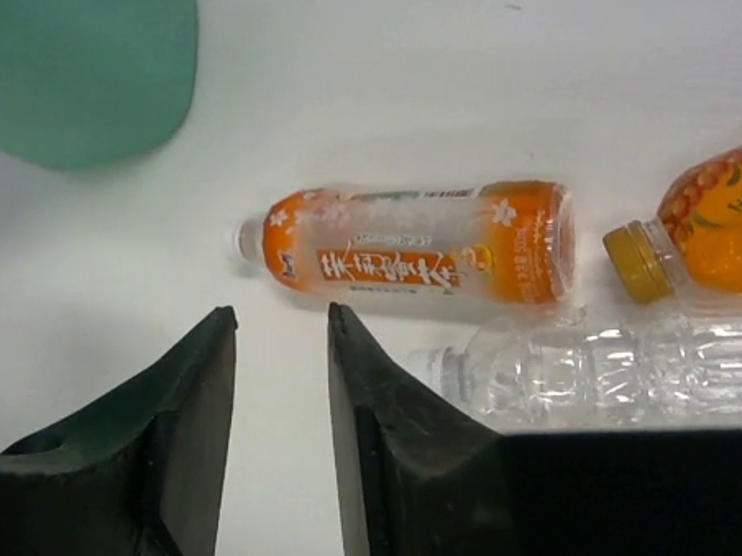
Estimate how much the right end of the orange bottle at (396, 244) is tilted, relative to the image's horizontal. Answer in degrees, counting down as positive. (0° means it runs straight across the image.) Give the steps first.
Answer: Ends: right (573, 242); left (230, 246)
Result: -1
